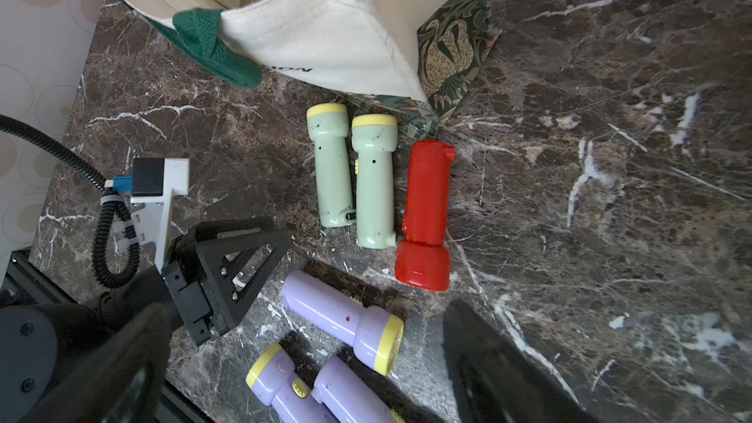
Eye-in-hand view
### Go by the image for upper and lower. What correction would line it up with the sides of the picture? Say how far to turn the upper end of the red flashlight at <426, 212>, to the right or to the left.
turn it to the left by 3 degrees

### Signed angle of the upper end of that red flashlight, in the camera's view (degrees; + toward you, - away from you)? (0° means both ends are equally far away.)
-4

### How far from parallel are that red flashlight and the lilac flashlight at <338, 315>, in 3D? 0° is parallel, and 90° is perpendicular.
79 degrees

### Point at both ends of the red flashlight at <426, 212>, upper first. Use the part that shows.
<430, 140> and <422, 288>

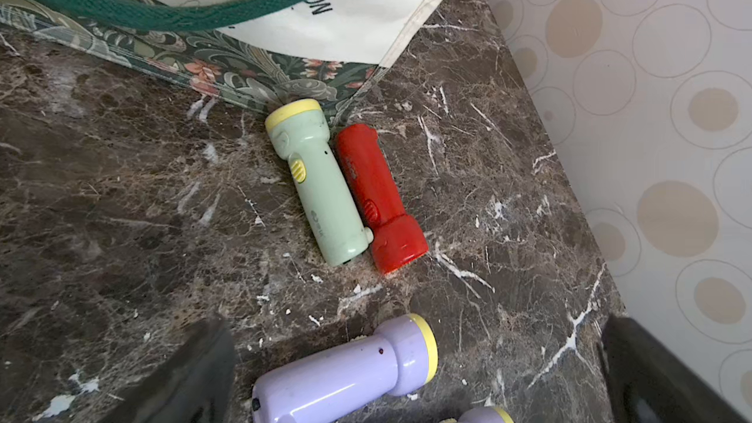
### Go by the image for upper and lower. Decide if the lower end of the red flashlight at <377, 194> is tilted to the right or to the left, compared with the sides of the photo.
to the right

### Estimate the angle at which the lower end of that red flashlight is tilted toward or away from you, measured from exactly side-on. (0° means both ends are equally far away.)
toward me by 15 degrees

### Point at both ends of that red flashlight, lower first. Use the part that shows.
<404, 265> and <351, 125>

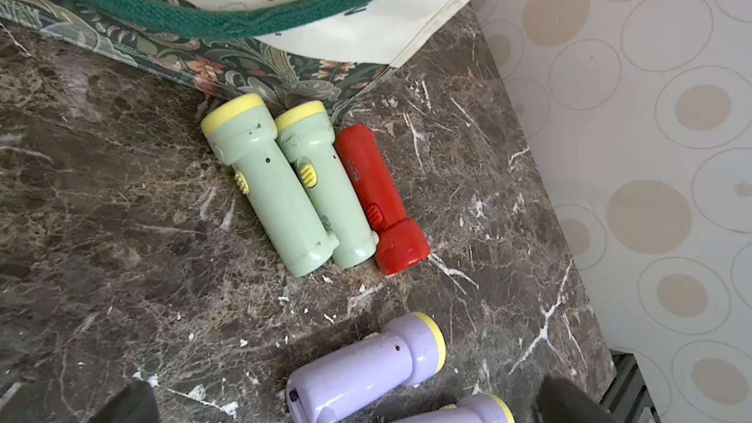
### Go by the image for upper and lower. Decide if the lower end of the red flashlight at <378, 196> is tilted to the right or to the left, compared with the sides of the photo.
to the right

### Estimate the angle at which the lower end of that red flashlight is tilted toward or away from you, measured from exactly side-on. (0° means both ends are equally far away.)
toward me by 7 degrees

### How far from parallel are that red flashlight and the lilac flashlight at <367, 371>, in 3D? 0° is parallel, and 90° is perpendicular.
82 degrees

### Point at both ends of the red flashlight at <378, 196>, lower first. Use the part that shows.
<410, 266> and <348, 128>

